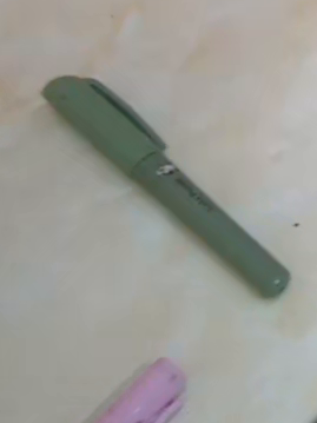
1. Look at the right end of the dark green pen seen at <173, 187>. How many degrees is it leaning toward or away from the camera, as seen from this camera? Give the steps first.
Ends: right <282, 291>; left <56, 76>
Axis, left to right (right, down, forward): [0.59, 0.63, -0.50]
Result: 31° toward the camera.
